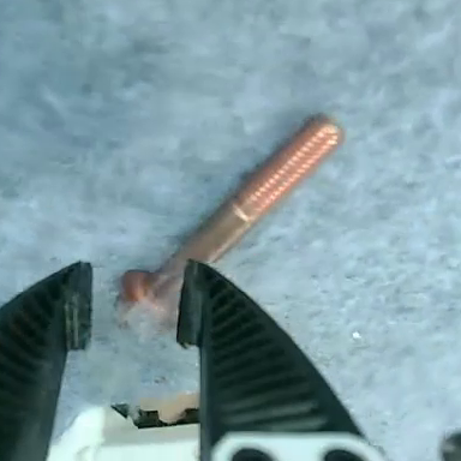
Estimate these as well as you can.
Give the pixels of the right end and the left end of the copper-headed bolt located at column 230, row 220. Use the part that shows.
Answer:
column 336, row 123 and column 130, row 313
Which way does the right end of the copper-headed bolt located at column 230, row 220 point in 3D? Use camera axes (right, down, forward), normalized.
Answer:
(0.67, -0.62, -0.42)
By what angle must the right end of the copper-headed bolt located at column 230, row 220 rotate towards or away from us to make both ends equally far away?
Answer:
Turn it 26 degrees away from us.
